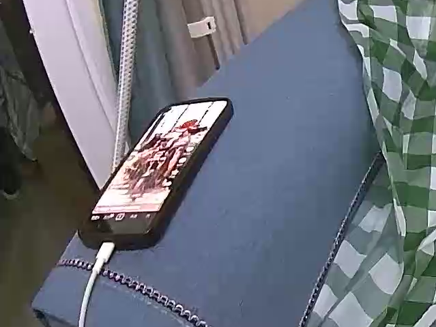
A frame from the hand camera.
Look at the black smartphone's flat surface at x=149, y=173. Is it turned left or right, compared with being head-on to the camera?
left
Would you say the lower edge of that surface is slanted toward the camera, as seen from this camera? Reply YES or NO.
YES
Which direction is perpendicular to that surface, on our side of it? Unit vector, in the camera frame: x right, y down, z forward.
x=-0.29, y=-0.79, z=-0.54
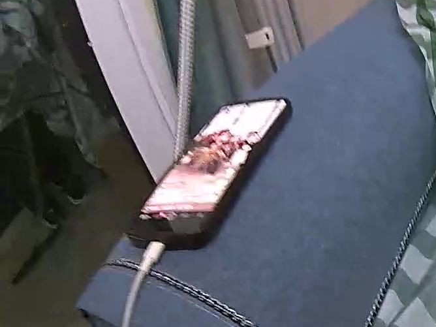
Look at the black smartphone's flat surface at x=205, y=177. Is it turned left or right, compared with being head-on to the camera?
left
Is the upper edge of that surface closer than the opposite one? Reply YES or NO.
NO
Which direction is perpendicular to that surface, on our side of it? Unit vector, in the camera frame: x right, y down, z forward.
x=-0.37, y=-0.80, z=-0.48
